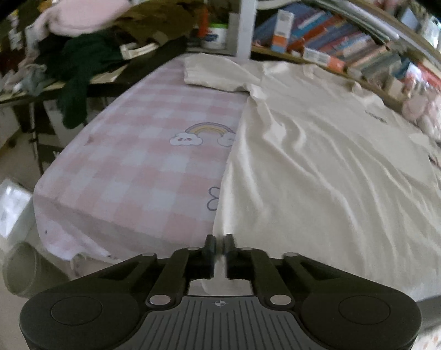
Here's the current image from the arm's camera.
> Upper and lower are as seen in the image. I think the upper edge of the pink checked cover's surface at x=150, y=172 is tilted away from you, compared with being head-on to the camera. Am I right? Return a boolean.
true
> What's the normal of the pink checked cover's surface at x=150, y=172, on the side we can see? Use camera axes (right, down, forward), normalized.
x=0.07, y=-0.68, z=-0.73
